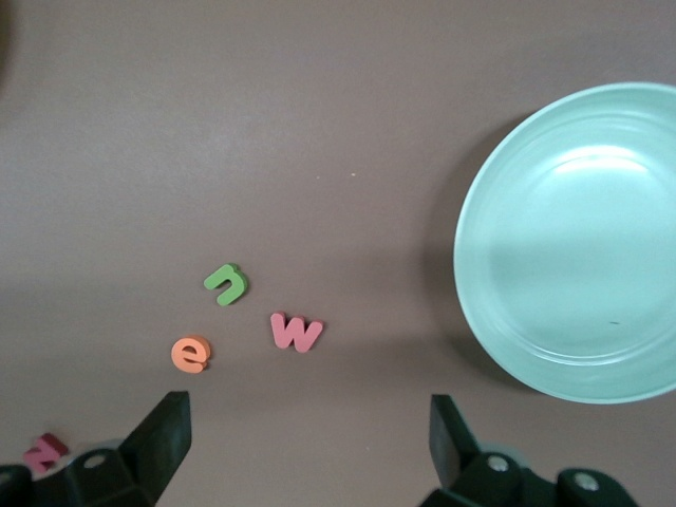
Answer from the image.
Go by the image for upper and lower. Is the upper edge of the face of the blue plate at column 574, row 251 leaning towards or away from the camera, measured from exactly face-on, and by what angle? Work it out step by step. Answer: Normal (right, down, forward): (-0.03, 0.15, -0.99)
Result: Towards by 10 degrees
